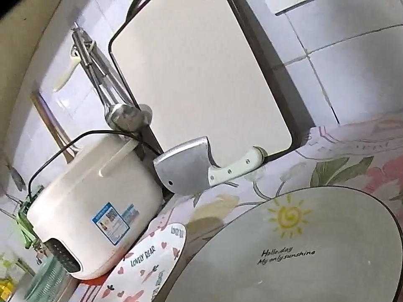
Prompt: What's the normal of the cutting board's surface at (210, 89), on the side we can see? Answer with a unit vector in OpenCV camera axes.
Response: [-0.60, 0.38, -0.70]

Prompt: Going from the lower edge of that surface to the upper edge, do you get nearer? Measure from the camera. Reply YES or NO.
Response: YES

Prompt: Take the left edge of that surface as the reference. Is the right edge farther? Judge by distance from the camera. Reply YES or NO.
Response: NO

